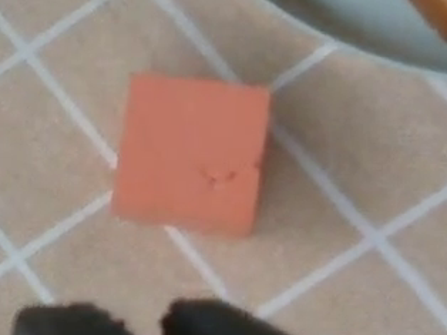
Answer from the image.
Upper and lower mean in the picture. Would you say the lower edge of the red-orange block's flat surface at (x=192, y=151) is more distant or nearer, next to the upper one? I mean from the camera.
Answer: nearer
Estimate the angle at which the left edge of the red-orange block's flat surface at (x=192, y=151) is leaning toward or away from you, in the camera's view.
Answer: 3° toward
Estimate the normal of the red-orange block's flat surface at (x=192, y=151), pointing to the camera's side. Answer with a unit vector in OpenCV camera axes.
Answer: [0.07, -0.18, -0.98]
